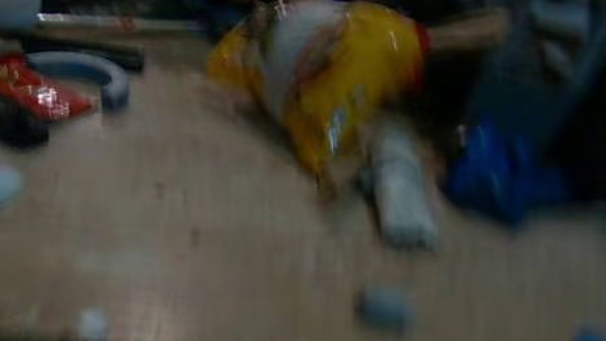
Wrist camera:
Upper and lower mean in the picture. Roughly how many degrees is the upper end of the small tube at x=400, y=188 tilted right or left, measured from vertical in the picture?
10° left

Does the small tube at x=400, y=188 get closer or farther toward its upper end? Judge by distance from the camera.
Farther

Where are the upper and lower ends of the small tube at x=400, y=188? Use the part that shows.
x=388, y=120 and x=411, y=254

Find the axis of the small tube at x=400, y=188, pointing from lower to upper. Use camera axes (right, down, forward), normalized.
x=0.00, y=-0.56, z=0.83

